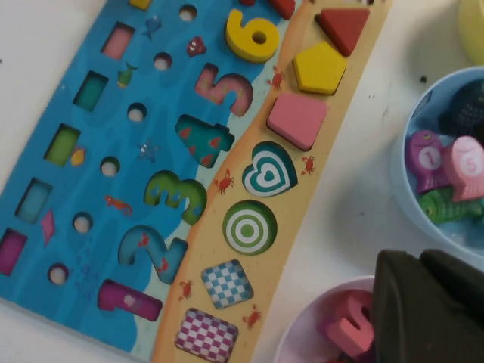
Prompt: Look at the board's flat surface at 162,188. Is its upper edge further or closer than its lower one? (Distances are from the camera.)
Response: Further.

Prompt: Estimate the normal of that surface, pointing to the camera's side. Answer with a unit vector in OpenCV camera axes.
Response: (0.07, -0.20, -0.98)

